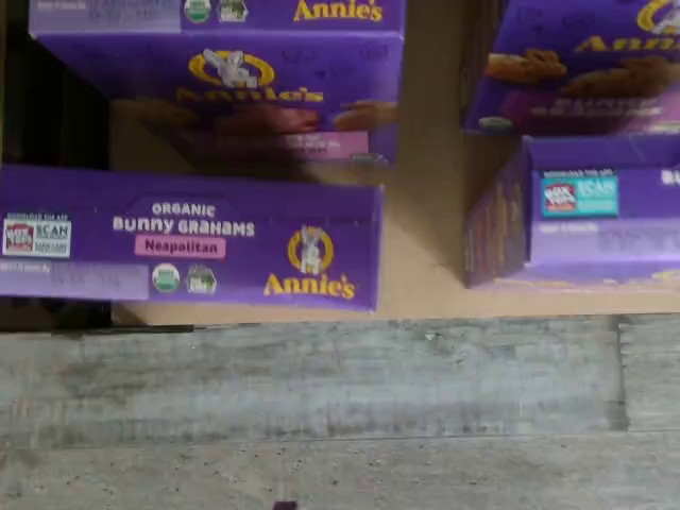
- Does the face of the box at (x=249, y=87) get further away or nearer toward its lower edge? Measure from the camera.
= Further away.
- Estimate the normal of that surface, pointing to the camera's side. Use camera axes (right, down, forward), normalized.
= x=-0.02, y=0.99, z=-0.10
